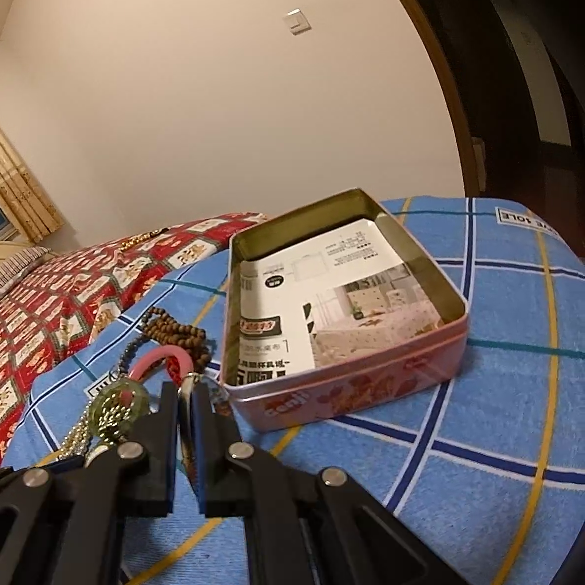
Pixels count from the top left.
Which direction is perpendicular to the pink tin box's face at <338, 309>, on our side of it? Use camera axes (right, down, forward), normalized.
[-0.28, -0.74, -0.61]
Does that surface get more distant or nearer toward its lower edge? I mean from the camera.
nearer
